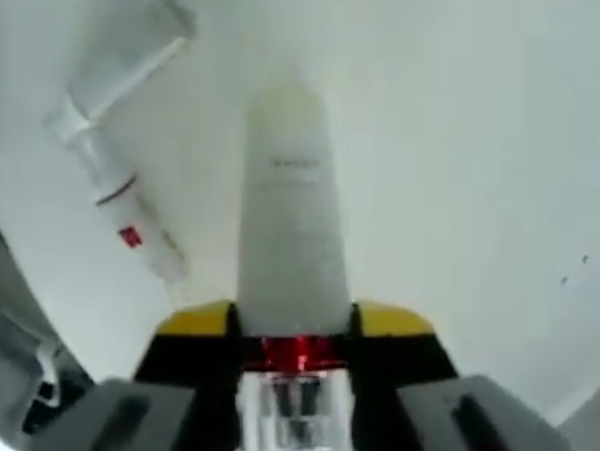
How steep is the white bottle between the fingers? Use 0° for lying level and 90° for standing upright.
62 deg

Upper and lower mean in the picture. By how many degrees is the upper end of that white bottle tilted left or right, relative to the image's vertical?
2 deg left

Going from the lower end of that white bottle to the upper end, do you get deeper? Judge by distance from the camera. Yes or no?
Yes

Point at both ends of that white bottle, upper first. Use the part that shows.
(286, 85) and (295, 335)

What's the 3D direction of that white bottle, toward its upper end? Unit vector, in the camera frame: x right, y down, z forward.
x=-0.05, y=-0.87, z=0.49

